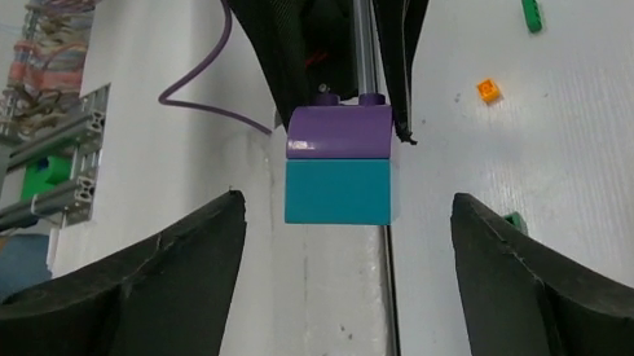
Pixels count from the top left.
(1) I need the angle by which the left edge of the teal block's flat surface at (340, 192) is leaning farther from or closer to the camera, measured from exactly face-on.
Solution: Farther from the camera by 9°
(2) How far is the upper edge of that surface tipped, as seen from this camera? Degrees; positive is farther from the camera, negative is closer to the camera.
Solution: -3
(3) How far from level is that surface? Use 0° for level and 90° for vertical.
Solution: 31°
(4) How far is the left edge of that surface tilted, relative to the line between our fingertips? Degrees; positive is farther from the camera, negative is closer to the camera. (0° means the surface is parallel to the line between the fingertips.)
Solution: 6
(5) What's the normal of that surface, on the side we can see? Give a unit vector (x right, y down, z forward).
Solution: (-0.20, 0.02, -0.98)
